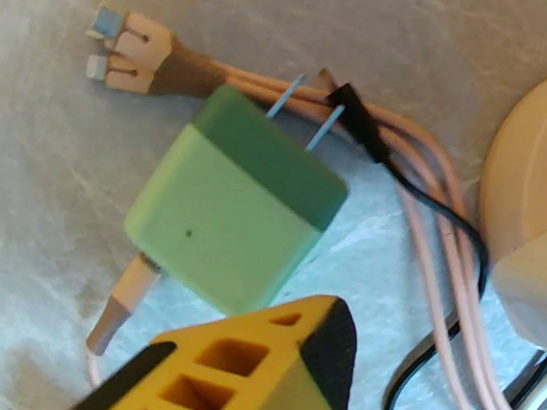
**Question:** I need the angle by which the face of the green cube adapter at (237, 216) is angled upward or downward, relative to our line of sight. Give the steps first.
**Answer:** Normal (right, down, forward): [0.07, 0.10, -0.99]
Result: Downward by 7°.

